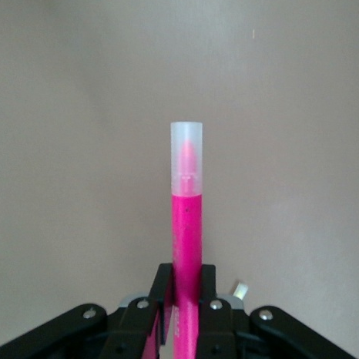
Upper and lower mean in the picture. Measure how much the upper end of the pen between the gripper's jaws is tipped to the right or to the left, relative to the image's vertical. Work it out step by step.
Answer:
Ends: upper [187, 122]; lower [187, 358]
Result: 0 deg
